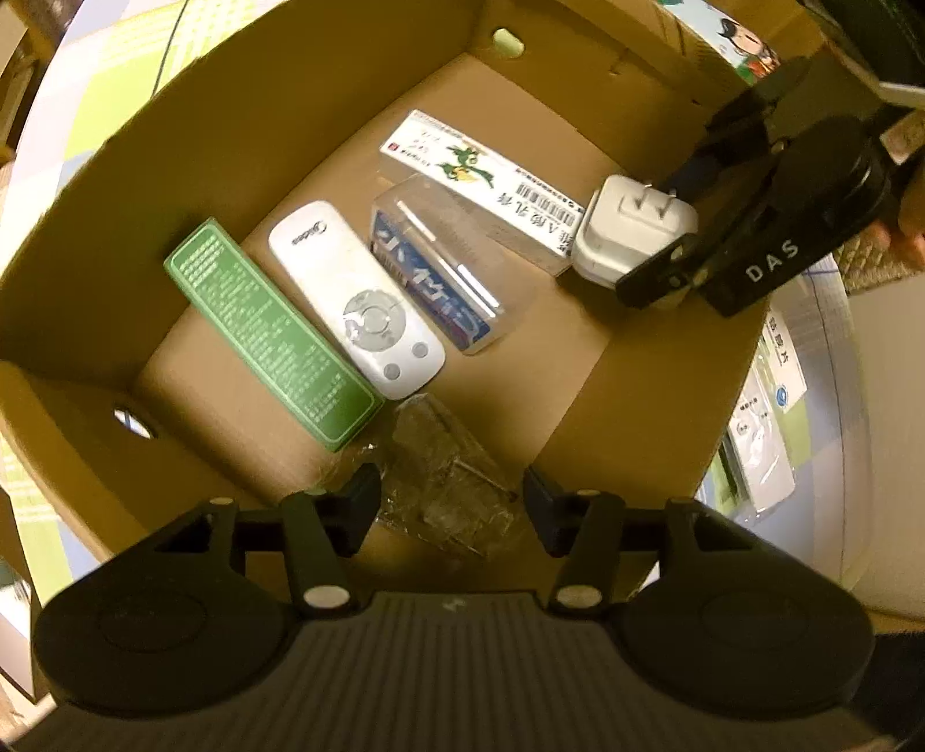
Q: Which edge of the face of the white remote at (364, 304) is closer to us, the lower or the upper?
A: lower
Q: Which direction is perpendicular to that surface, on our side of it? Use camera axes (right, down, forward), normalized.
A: x=0.23, y=-0.10, z=-0.97
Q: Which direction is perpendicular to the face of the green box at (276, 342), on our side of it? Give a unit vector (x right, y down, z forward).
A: x=0.27, y=-0.12, z=-0.96
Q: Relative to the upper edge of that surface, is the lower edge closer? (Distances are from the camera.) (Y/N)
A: Y
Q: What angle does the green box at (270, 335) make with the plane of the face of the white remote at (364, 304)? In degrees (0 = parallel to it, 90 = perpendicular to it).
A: 1°
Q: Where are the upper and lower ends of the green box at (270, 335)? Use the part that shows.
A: (190, 234) and (357, 432)
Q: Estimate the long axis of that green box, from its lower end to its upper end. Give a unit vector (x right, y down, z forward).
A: x=-0.68, y=-0.73, z=-0.10
